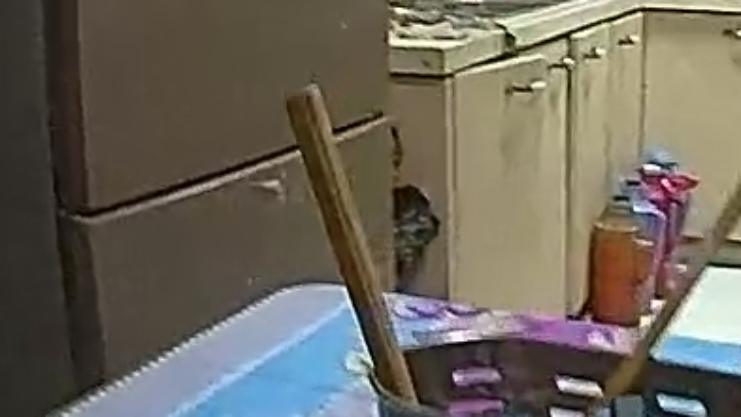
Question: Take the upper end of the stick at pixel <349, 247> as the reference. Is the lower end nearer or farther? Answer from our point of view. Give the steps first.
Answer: Ends: lower <404, 404>; upper <298, 89>
Axis, upper to lower (right, down, forward): x=0.30, y=0.94, z=0.18
Result: Farther

